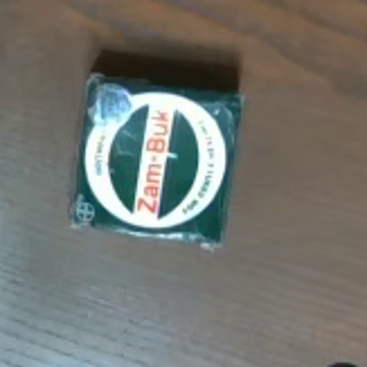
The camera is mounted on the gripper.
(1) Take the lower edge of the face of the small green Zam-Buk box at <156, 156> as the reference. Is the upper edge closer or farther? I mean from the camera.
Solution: closer
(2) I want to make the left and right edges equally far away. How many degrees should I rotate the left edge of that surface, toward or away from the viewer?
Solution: turn it 6° away from the viewer
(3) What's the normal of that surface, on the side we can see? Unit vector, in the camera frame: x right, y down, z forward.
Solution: (0.13, 0.21, -0.97)
